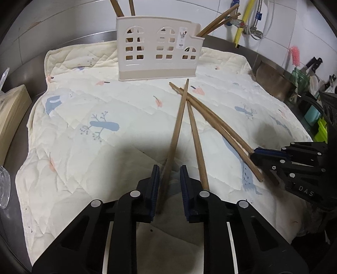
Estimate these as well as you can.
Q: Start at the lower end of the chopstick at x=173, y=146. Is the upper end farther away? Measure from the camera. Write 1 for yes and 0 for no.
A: 1
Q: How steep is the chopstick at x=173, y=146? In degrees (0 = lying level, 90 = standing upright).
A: 1°
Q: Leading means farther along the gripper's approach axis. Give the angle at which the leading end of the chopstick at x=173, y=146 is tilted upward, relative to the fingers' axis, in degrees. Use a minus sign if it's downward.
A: 35
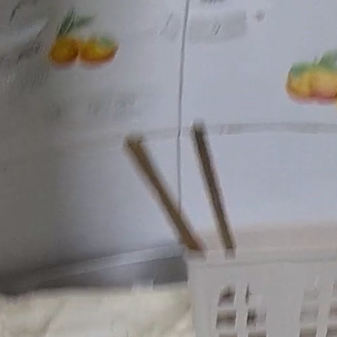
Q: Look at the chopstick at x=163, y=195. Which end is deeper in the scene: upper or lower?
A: lower
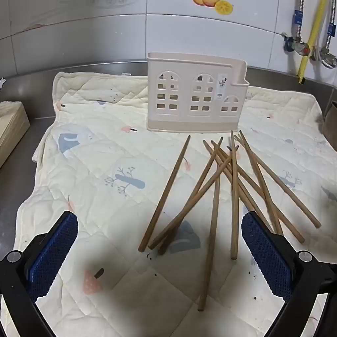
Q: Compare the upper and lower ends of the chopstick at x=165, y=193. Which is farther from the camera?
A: upper
